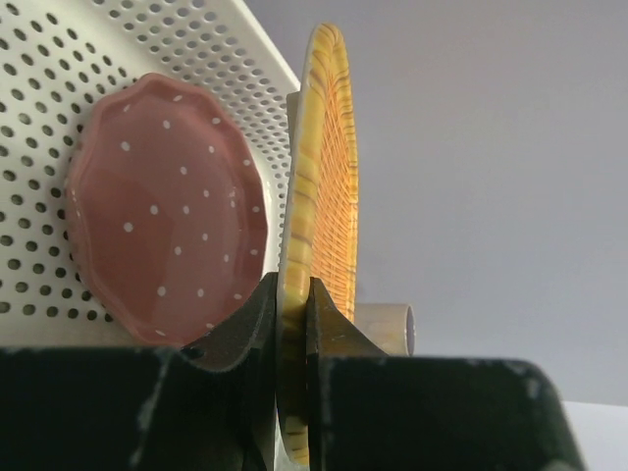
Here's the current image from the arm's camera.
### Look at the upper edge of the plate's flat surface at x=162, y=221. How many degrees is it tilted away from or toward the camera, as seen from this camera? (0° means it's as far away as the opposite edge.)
6° away

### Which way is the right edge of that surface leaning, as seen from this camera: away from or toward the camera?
Away

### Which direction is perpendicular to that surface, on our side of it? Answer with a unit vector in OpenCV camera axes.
x=0.92, y=-0.06, z=-0.40

